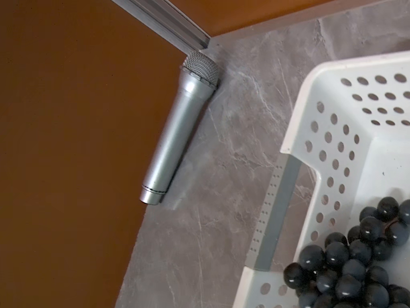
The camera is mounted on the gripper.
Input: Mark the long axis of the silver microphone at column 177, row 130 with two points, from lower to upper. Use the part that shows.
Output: column 149, row 204 and column 205, row 55
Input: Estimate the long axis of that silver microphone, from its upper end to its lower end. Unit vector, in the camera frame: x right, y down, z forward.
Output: [-0.39, 0.90, 0.21]
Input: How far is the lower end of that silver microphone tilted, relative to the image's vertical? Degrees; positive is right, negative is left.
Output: -21
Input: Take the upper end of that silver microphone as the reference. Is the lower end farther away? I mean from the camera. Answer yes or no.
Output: Yes
